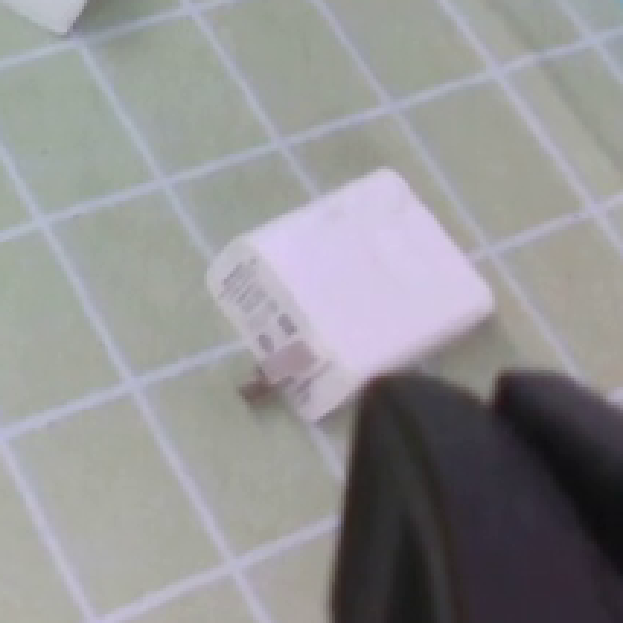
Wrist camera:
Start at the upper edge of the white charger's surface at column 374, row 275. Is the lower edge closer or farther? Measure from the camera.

closer

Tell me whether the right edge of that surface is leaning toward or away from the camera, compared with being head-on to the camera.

away from the camera

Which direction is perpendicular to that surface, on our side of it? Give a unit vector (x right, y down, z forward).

x=0.45, y=-0.41, z=-0.80

